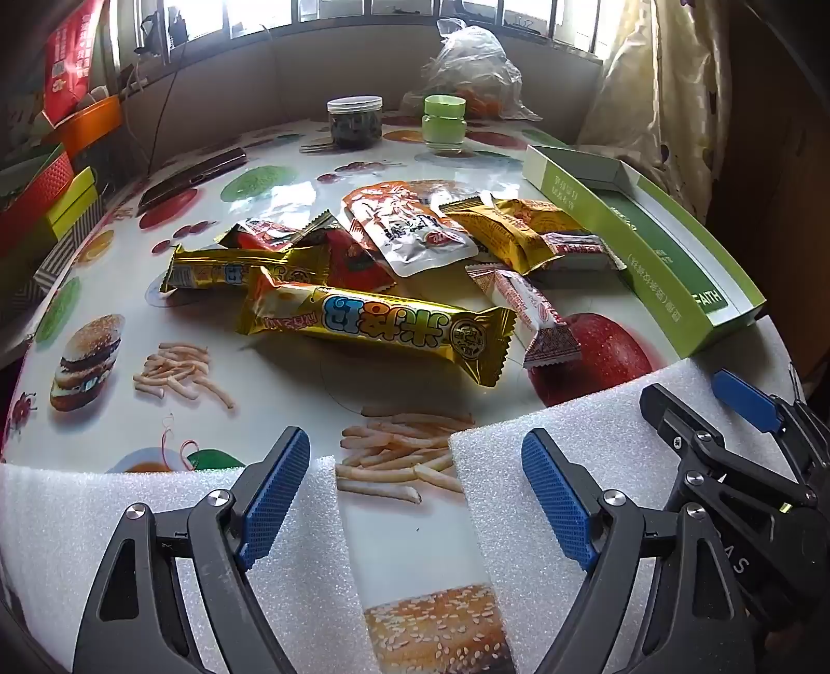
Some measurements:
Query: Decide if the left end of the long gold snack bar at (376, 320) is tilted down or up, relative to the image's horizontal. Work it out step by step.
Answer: Ends: left (242, 298); right (510, 345)
Result: up
